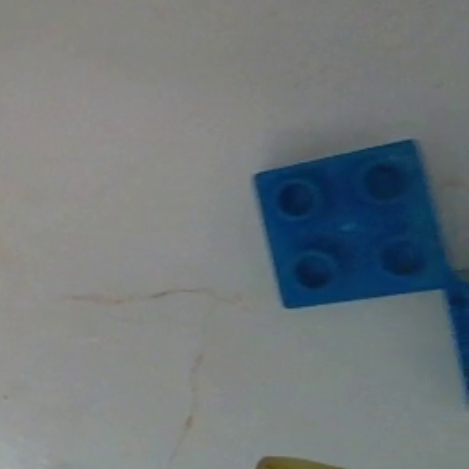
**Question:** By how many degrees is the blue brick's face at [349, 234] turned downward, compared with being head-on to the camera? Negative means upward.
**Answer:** 2

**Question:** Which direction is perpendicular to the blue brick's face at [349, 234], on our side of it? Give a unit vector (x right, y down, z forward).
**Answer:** x=-0.07, y=0.04, z=-1.00

